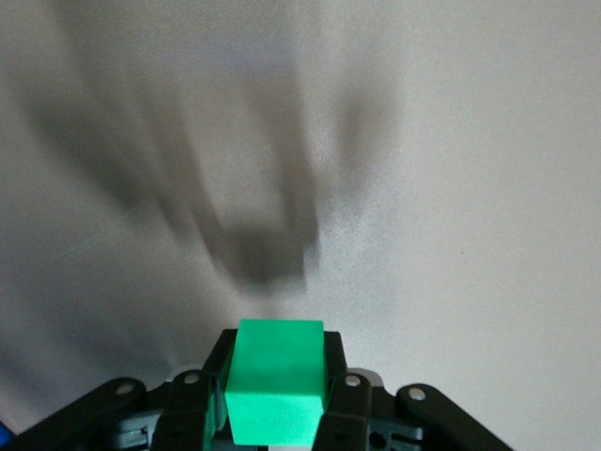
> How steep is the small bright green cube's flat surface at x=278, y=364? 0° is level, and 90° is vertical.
88°
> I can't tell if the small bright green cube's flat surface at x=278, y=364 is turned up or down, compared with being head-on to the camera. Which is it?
Up
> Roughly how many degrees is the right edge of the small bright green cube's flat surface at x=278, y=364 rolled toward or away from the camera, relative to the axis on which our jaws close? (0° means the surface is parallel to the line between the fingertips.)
2° away
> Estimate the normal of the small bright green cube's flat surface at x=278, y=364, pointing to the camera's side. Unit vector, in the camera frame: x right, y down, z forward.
(0.01, -0.83, -0.56)
